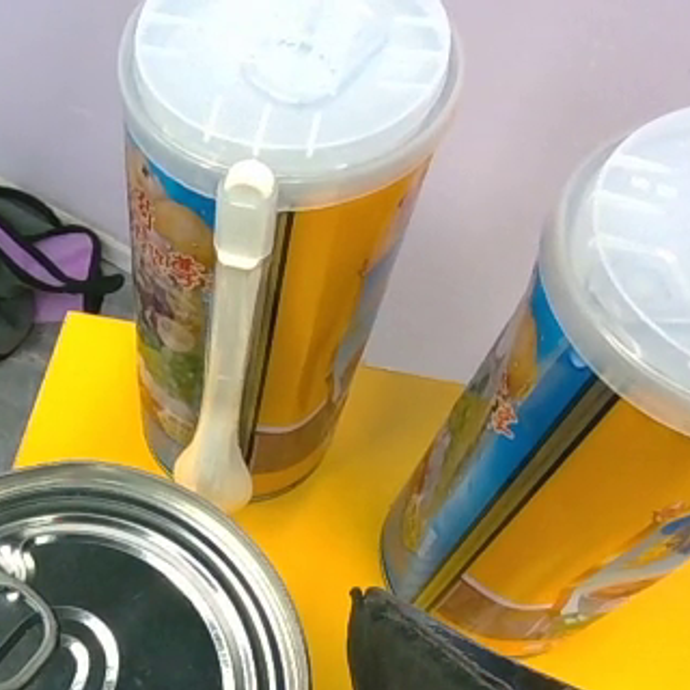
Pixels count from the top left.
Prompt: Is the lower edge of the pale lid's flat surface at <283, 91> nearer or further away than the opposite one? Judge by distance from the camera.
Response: Nearer

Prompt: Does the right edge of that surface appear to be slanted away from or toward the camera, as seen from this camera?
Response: Away

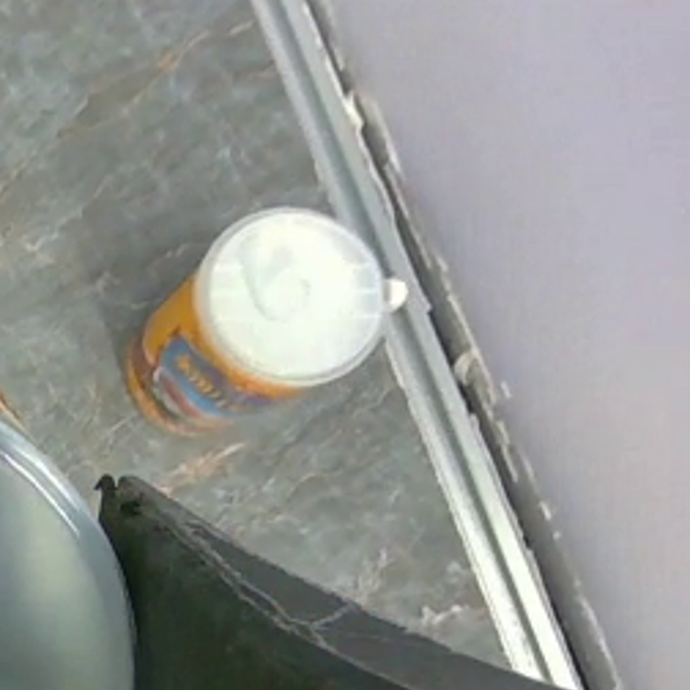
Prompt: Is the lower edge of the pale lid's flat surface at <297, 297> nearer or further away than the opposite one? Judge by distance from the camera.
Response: Nearer

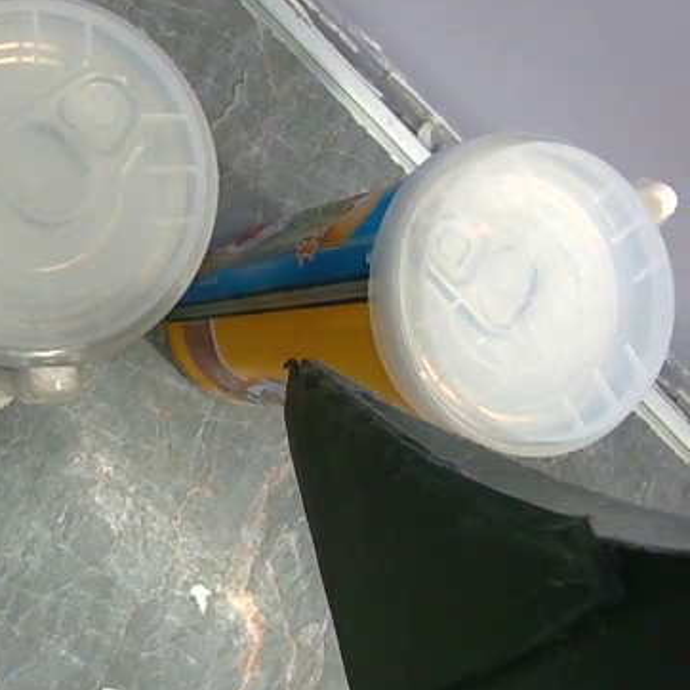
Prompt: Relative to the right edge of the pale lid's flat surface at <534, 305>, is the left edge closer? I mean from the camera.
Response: Yes

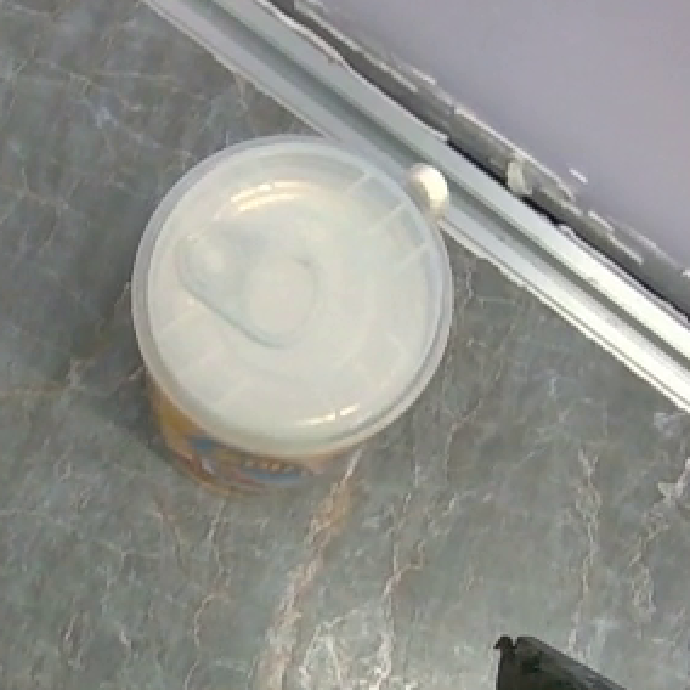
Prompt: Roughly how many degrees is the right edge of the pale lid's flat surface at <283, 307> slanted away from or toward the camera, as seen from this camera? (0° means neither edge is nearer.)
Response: 4 degrees away

